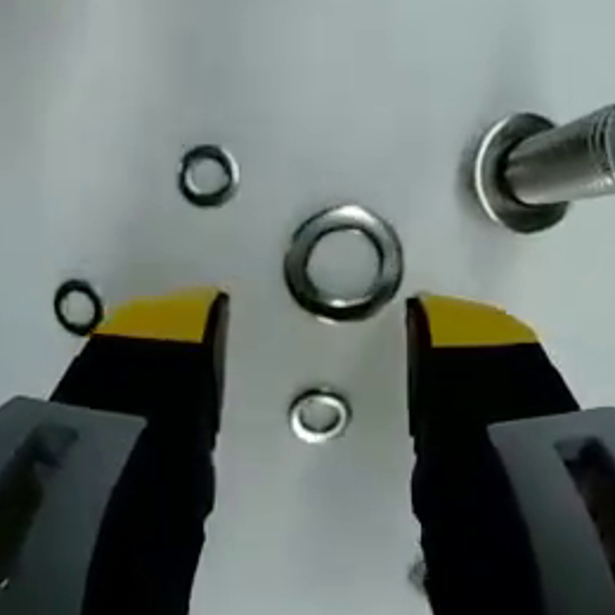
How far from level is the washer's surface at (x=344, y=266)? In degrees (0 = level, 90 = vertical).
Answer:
1 degree
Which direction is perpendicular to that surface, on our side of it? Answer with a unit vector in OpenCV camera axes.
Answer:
x=0.02, y=0.17, z=-0.98
